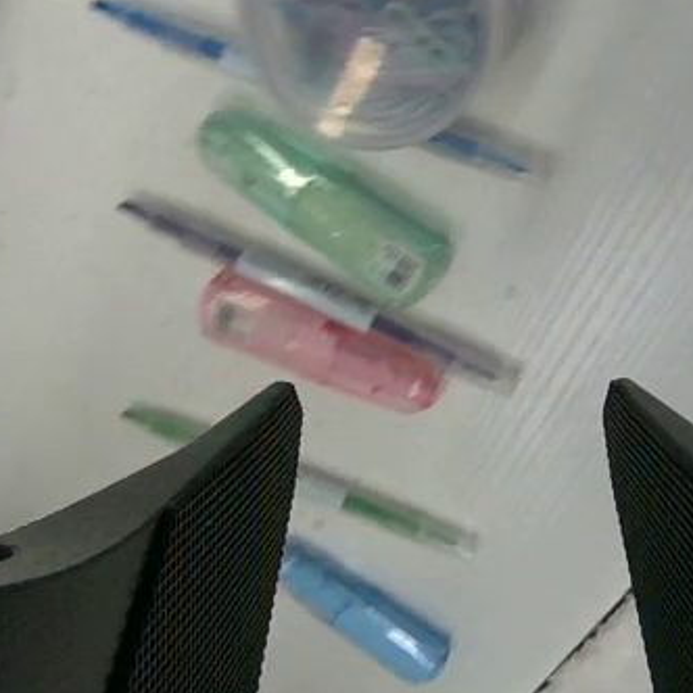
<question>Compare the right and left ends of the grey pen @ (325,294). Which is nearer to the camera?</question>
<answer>the right end</answer>
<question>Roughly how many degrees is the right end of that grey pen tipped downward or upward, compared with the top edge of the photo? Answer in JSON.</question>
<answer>{"direction": "down", "degrees": 25}</answer>
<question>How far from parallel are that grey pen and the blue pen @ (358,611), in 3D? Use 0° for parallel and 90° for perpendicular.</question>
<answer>12°</answer>
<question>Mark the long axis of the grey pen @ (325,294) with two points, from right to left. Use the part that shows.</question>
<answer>(516,383) and (122,199)</answer>
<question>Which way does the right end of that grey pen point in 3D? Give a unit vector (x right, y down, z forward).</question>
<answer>(0.90, 0.43, -0.10)</answer>
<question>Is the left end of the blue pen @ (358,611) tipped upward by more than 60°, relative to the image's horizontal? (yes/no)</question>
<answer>no</answer>
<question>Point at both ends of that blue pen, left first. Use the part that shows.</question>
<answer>(277,553) and (441,670)</answer>
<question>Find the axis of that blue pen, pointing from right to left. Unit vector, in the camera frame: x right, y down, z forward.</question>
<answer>(-0.80, -0.59, 0.04)</answer>
